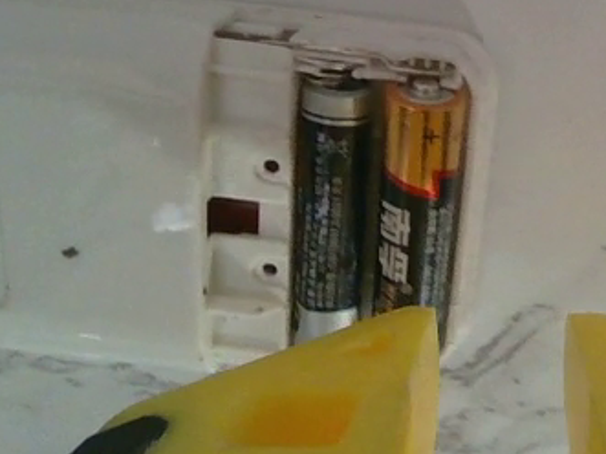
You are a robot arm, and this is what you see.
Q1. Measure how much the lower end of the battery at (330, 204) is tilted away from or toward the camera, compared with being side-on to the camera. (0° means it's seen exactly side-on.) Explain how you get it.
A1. Ends: lower (323, 340); upper (337, 75)
Axis, upper to lower (right, down, forward): (-0.01, 0.86, 0.51)
Result: Away by 30°

